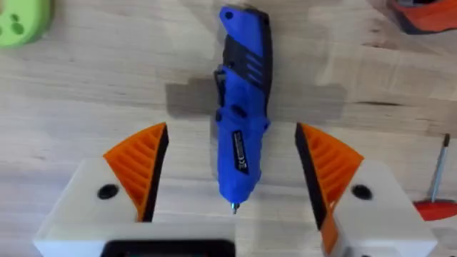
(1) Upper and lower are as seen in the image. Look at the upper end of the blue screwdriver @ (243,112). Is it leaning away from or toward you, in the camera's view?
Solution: toward me
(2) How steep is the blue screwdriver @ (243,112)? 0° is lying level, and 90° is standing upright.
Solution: 4°
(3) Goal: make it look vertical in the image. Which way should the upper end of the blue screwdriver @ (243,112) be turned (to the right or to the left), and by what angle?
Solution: turn it to the left by 5°
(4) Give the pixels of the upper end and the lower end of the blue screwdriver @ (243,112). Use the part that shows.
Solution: (253,7) and (234,213)
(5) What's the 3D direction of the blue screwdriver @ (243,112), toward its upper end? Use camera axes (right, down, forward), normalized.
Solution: [0.07, -0.93, -0.37]
